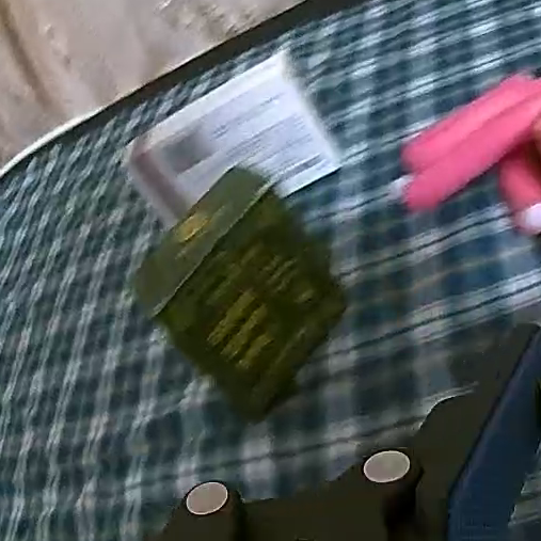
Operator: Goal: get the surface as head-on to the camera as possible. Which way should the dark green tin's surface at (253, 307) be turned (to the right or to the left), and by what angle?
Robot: Turn it 32 deg to the left
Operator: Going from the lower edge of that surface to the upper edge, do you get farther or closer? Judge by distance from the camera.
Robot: Closer
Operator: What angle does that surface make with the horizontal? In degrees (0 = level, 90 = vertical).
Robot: 90 deg
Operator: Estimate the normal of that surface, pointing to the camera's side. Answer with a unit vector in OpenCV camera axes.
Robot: x=0.53, y=0.28, z=-0.80
